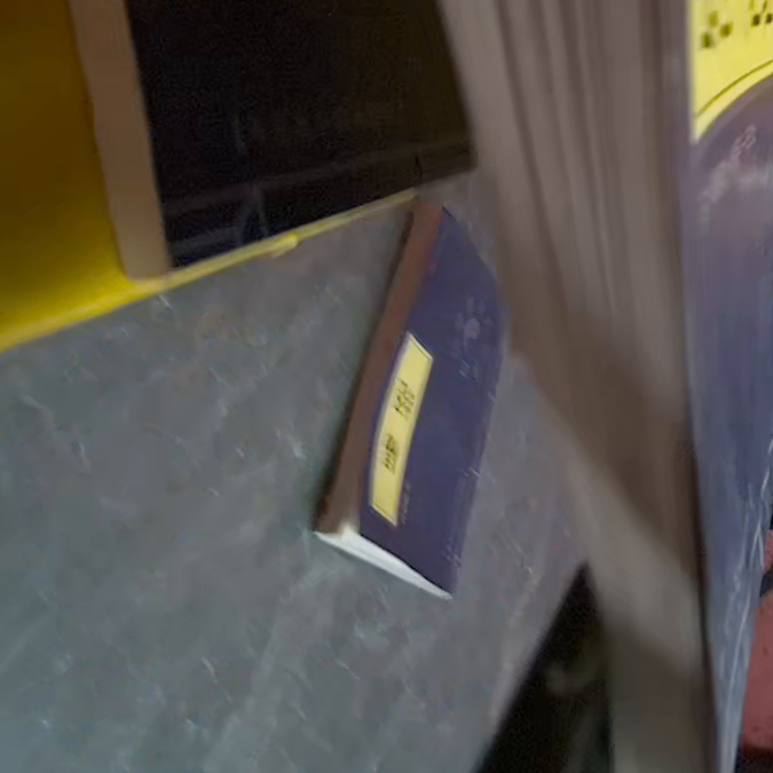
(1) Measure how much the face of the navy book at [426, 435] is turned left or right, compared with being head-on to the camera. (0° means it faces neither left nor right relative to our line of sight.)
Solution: right by 60 degrees
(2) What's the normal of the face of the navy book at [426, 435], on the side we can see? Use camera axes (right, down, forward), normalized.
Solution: [0.84, -0.01, -0.54]
